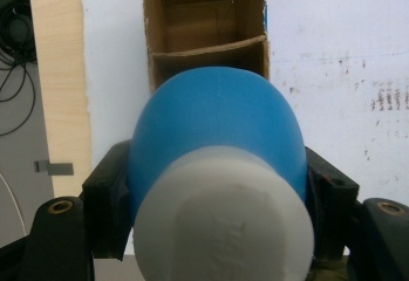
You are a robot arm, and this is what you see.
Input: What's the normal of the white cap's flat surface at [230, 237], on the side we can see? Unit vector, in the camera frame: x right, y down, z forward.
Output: [0.01, -0.01, -1.00]
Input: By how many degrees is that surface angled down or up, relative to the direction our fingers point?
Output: up by 18 deg
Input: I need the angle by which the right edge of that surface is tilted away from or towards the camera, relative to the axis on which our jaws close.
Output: towards by 4 deg
